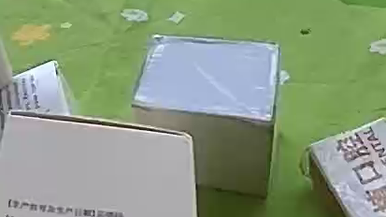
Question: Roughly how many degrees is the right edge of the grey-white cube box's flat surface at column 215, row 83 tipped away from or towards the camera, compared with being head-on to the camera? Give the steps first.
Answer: Normal (right, down, forward): [-0.05, -0.64, -0.76]
Result: 2° towards

